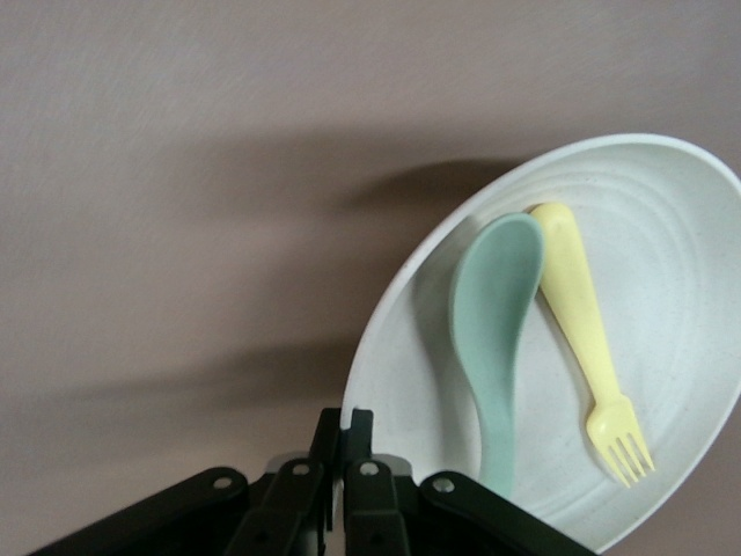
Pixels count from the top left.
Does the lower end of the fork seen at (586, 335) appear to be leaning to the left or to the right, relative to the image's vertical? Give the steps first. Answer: Ends: lower (631, 486); upper (546, 202)
Result: to the right
